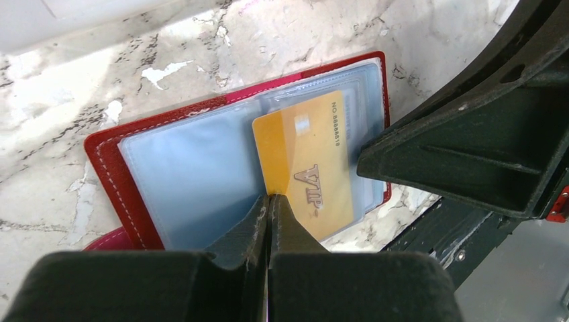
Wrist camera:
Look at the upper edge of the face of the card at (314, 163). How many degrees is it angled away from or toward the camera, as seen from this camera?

toward the camera by 16°

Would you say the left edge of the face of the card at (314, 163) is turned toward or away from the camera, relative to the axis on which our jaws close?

toward the camera

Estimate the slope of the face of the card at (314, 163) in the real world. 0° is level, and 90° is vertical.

2°

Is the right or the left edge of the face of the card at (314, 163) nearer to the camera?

the left edge

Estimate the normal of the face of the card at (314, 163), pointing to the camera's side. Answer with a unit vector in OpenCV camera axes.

x=0.53, y=0.21, z=-0.82

